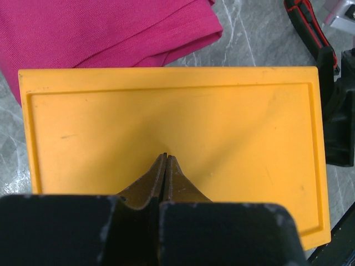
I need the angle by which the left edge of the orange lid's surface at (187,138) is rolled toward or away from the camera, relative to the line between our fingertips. toward the camera by 17 degrees
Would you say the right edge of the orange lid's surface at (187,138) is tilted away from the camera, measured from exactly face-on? yes
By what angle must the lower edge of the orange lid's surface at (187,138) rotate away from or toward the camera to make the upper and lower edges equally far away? turn it toward the camera by 3 degrees
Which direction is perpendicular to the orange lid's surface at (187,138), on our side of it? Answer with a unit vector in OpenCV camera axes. x=0.29, y=0.03, z=-0.96
